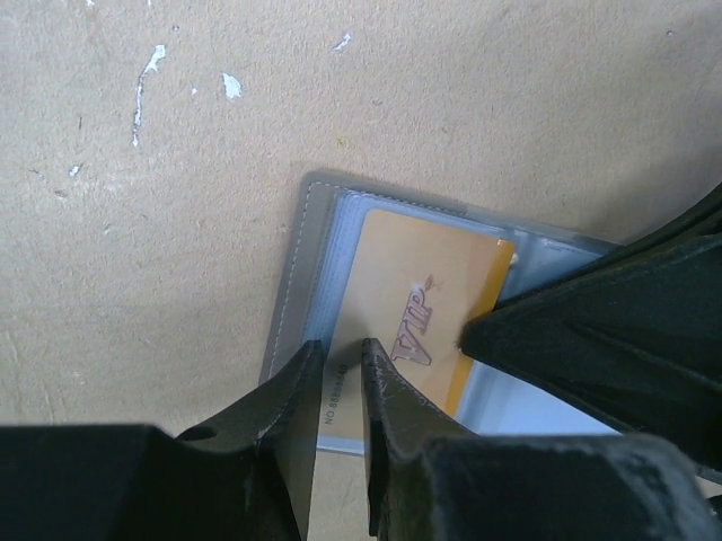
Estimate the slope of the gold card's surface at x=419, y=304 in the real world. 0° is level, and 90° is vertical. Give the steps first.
Normal (right, down, forward): x=0.08, y=0.23, z=-0.97
Up: x=0.18, y=0.27, z=-0.95
Result: 6°.
